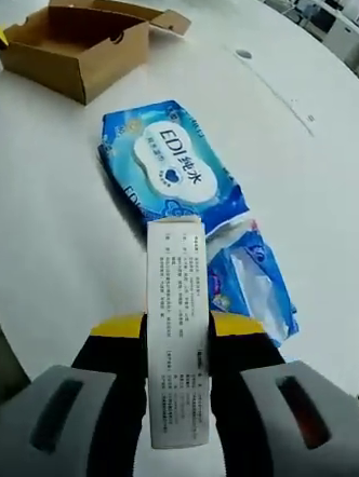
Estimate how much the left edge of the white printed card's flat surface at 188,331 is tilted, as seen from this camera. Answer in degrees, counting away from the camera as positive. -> -6
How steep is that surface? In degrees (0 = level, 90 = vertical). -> 6 deg
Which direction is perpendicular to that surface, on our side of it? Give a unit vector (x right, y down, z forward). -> x=0.06, y=-0.25, z=-0.97
